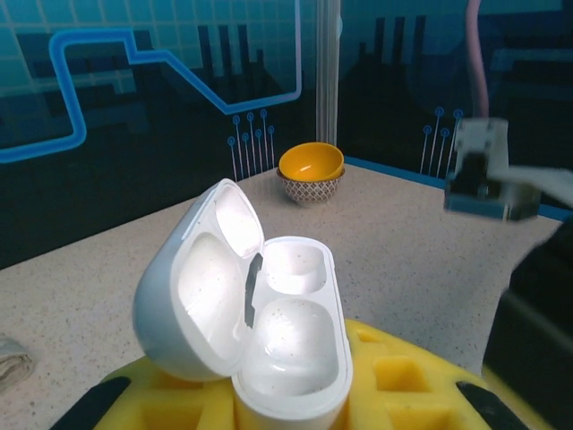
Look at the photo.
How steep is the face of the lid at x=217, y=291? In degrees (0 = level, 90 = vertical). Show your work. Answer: Normal (right, down, forward): (0.86, -0.45, -0.22)
Up: (-0.04, -0.88, -0.46)
Result: 62 degrees
